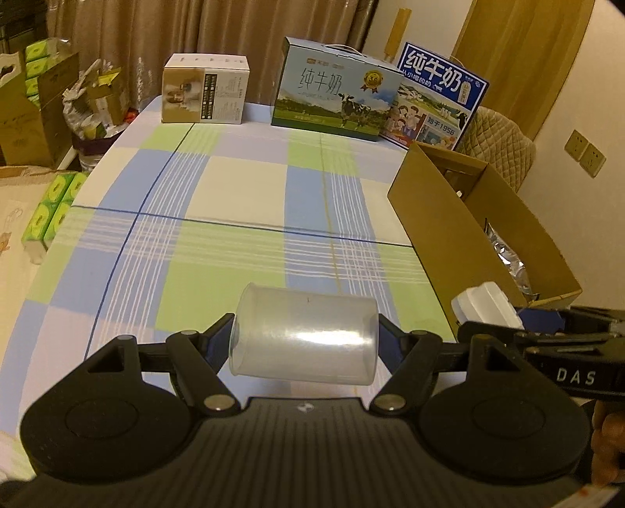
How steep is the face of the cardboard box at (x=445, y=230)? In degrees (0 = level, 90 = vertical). 87 deg
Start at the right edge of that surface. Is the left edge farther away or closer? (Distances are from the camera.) farther away
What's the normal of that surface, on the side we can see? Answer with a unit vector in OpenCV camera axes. (-0.96, 0.01, -0.27)
